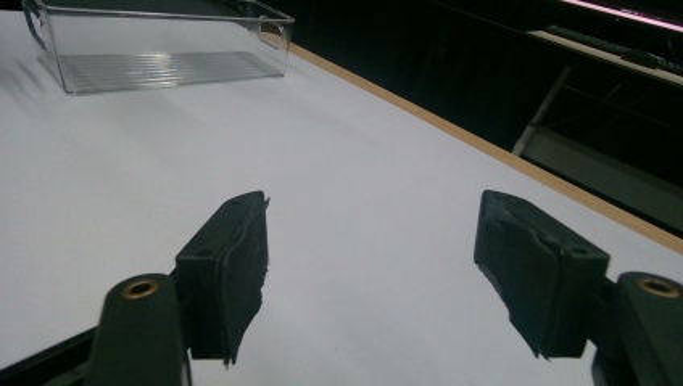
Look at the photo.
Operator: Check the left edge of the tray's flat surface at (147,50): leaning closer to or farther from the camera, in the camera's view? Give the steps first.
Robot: Normal (right, down, forward): x=0.64, y=0.68, z=-0.35
Result: Closer
